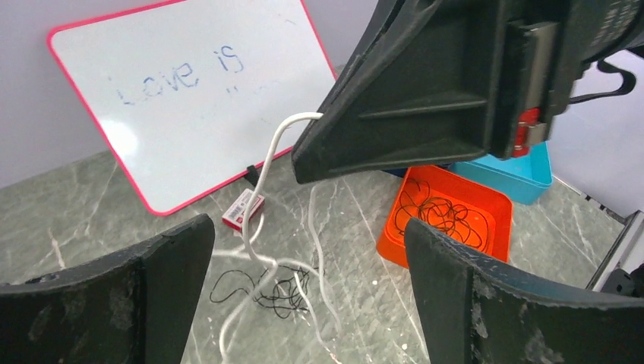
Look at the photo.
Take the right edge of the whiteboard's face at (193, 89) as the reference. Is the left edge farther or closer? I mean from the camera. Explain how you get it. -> Normal (right, down, forward): x=0.49, y=-0.02, z=-0.87
Result: Closer
